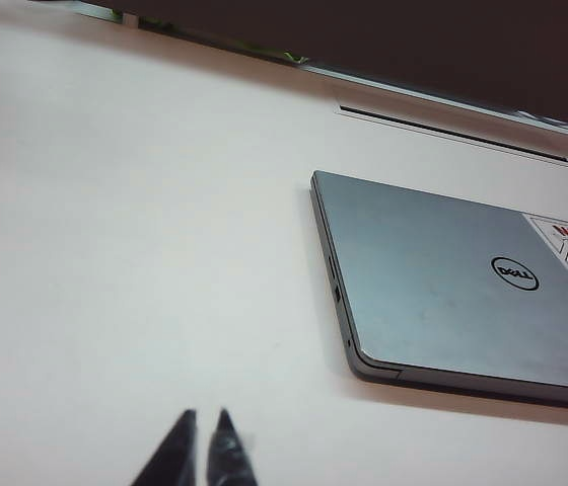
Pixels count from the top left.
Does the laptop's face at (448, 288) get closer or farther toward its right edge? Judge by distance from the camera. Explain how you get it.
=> Normal (right, down, forward): x=0.28, y=-0.76, z=-0.59
Result: Farther.
